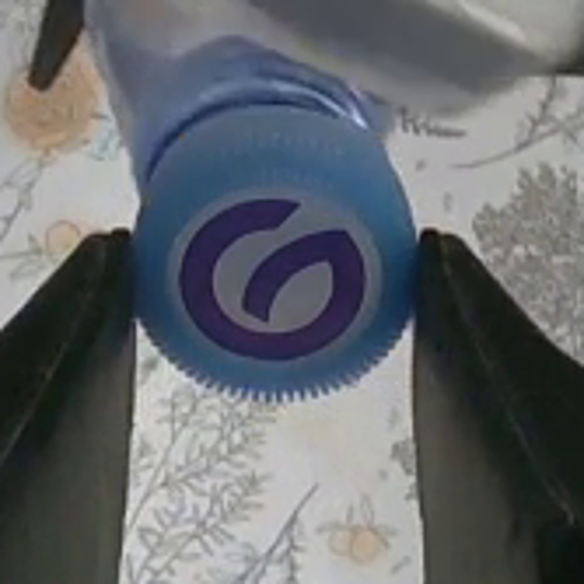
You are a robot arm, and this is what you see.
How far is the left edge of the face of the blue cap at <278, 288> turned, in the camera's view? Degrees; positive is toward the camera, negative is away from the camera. 5
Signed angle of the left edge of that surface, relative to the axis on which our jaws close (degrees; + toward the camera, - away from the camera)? 5
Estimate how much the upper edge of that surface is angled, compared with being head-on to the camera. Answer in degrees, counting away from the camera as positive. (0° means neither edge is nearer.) -30
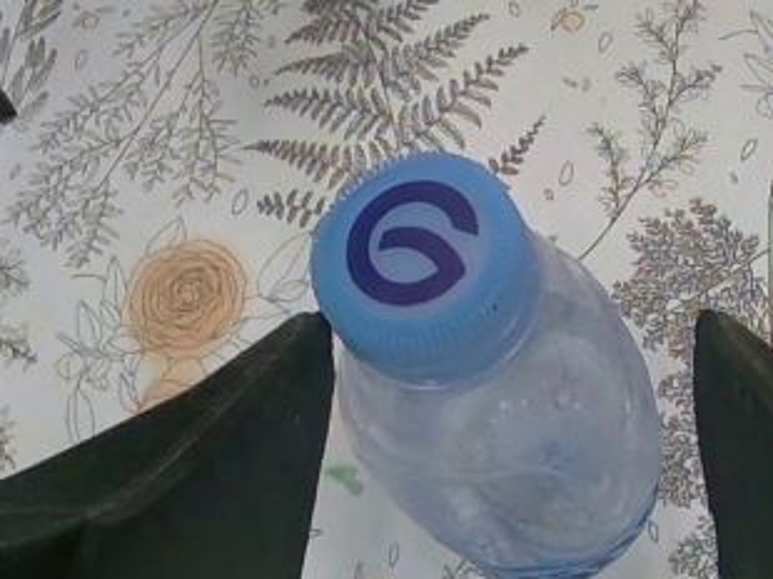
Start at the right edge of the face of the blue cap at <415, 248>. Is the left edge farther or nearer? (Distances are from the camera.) farther
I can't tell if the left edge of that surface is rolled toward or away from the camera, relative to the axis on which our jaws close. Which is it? away
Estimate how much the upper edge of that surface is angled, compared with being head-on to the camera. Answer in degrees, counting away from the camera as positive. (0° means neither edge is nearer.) 27
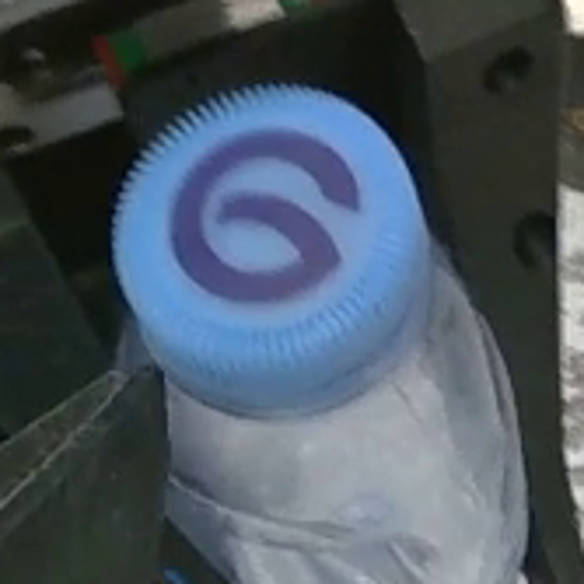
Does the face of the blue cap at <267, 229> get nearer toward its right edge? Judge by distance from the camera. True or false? true
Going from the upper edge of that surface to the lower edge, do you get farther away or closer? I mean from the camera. closer
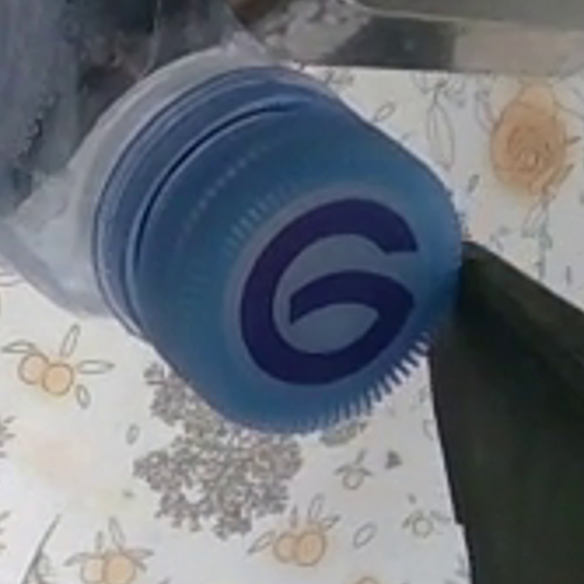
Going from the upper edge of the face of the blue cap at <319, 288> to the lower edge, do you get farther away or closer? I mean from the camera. farther away
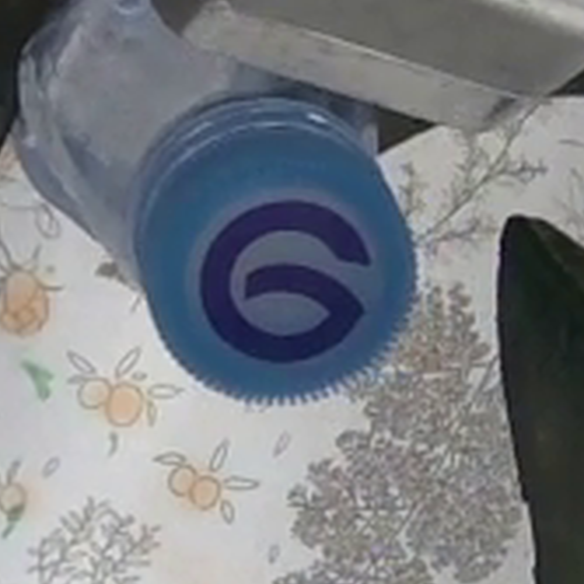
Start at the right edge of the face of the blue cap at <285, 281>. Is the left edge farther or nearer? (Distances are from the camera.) nearer
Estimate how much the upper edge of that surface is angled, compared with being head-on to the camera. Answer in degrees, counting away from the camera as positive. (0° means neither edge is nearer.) -25
